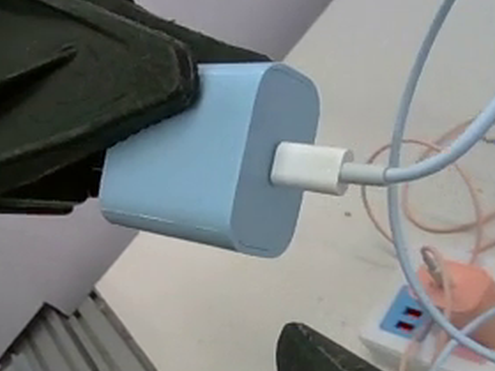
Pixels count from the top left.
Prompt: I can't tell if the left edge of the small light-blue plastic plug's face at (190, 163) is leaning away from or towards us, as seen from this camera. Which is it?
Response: away from us

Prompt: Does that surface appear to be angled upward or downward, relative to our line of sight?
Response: upward

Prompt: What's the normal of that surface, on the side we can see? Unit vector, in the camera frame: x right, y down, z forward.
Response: x=-0.51, y=-0.14, z=-0.85

